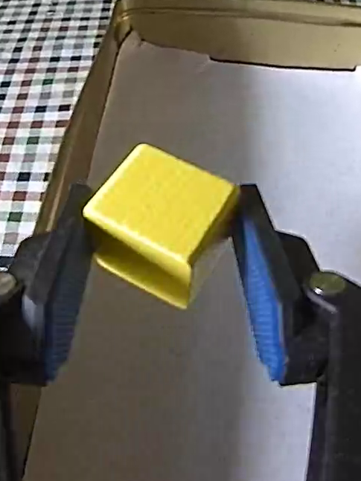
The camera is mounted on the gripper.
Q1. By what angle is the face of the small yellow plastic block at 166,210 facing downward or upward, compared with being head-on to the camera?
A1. 30° up

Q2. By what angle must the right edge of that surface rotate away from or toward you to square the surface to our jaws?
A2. Turn it 1° away from me

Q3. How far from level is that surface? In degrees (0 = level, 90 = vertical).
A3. 4°

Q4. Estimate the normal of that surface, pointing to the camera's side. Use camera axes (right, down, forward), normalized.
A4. x=0.04, y=-0.45, z=-0.89

